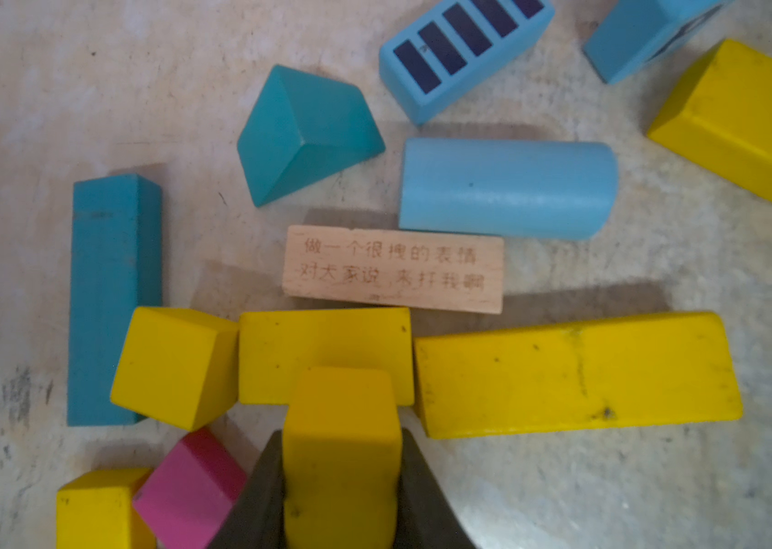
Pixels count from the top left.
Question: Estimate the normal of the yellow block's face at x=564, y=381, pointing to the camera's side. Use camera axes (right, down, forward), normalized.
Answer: [0.03, -0.10, -0.99]

